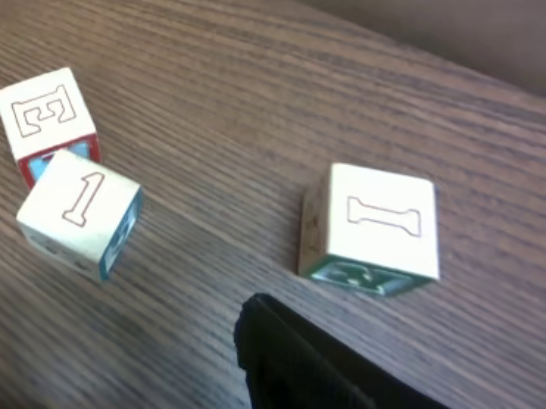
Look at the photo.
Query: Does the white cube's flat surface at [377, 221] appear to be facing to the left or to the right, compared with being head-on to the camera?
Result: right
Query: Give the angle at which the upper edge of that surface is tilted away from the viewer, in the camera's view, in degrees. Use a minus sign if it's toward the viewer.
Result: 22
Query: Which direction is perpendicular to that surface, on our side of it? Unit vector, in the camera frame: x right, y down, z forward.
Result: [0.24, -0.36, -0.90]
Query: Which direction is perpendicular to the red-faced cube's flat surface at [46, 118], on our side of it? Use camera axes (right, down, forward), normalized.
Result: [0.25, -0.37, -0.90]
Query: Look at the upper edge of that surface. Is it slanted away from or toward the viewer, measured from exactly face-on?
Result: away
